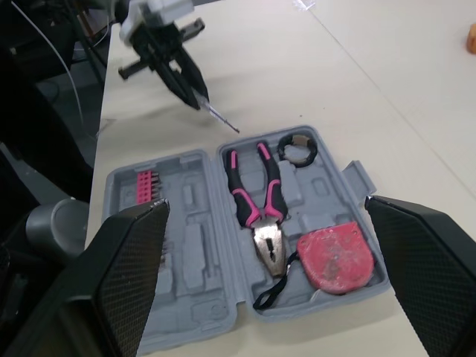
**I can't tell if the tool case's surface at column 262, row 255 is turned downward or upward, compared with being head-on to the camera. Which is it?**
Upward

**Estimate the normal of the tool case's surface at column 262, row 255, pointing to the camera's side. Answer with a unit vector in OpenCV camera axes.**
x=-0.16, y=-0.59, z=-0.79

